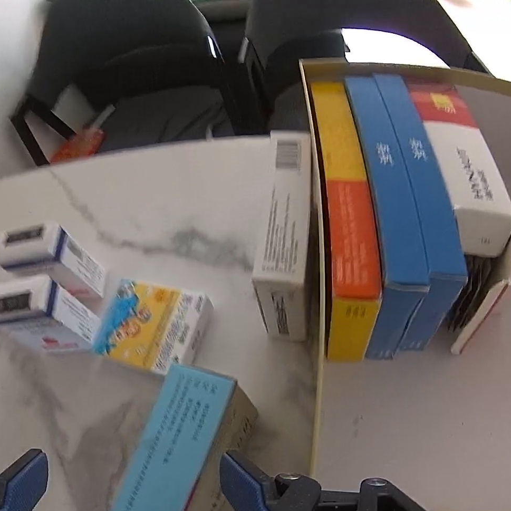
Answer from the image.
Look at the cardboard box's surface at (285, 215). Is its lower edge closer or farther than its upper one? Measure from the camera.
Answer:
Closer
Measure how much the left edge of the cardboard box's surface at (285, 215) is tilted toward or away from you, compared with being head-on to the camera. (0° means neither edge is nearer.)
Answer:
5 degrees away from me
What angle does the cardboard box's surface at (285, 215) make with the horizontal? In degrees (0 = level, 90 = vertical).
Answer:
1 degree
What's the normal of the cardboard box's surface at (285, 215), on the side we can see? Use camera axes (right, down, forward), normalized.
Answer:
(-0.13, -0.55, -0.83)
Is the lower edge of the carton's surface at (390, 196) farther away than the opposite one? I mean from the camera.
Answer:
No
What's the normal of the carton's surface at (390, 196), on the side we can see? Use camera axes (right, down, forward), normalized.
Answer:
(-0.15, -0.54, -0.83)
